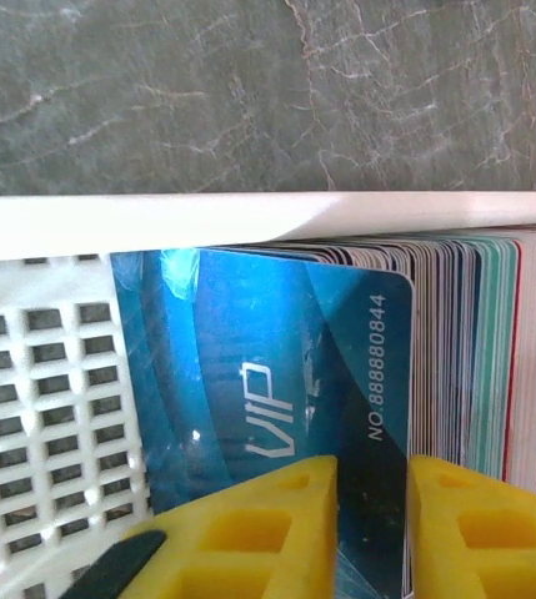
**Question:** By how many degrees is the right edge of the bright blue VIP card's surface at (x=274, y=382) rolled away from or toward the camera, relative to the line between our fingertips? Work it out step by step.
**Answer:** Normal (right, down, forward): (-0.66, 0.25, -0.71)
Line between the fingertips: (0.98, 0.00, -0.21)
Result: 29 degrees toward

